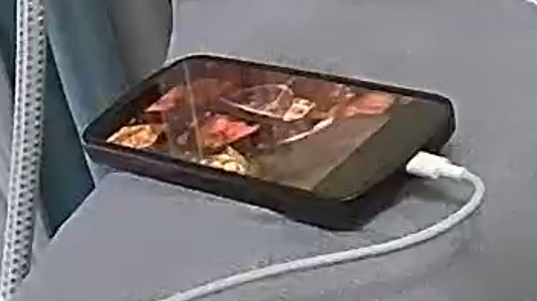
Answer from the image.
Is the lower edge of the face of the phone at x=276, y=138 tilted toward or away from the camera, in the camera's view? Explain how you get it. Normal (right, down, forward): (-0.26, -0.83, -0.50)
Result: Toward.
